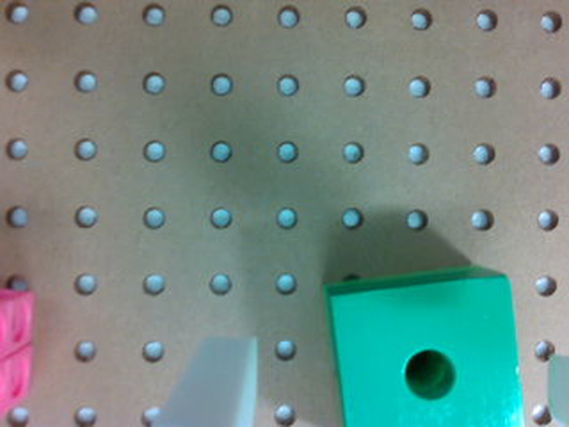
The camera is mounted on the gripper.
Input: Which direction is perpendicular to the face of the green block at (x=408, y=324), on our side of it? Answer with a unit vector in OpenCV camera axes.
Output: [0.04, 0.02, -1.00]
